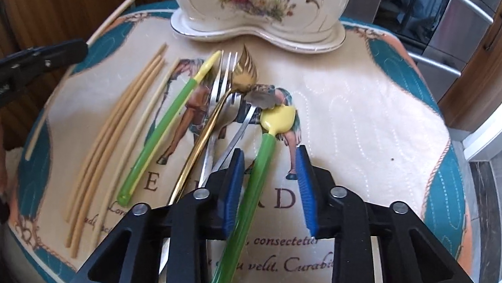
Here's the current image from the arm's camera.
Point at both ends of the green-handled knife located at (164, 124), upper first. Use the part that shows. (219, 49) and (119, 204)
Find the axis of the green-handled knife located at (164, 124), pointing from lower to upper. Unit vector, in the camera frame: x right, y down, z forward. [0.40, -0.84, 0.36]
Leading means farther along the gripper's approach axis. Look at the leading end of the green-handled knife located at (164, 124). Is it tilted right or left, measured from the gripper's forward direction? right
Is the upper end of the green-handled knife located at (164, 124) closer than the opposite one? nope
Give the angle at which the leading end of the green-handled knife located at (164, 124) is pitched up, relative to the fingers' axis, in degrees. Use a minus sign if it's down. 39
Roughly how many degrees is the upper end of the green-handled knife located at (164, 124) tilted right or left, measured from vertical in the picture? 33° right
